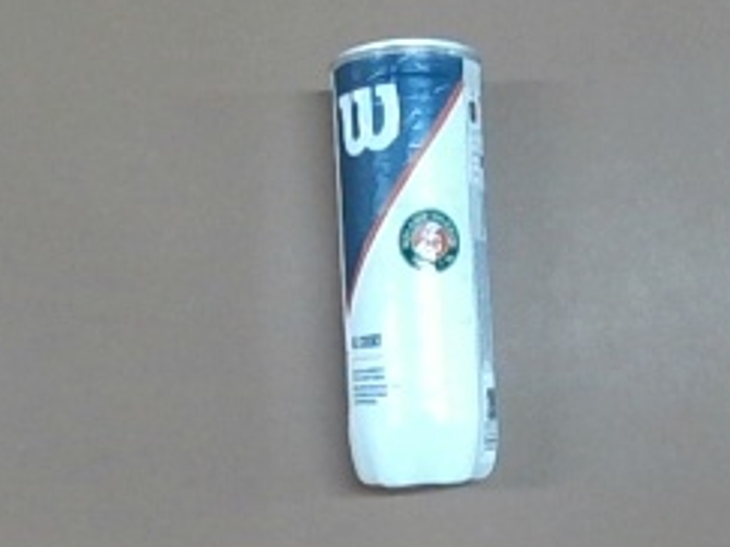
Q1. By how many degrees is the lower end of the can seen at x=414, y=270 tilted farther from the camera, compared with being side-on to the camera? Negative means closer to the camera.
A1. -7

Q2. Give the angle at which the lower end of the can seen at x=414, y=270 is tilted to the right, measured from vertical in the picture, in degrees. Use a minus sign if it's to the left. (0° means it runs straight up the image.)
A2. 3

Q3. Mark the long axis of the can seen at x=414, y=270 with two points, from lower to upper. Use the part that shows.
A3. x=424, y=484 and x=404, y=41

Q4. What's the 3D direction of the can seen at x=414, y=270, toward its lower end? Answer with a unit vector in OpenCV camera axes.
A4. (0.04, 0.99, -0.12)

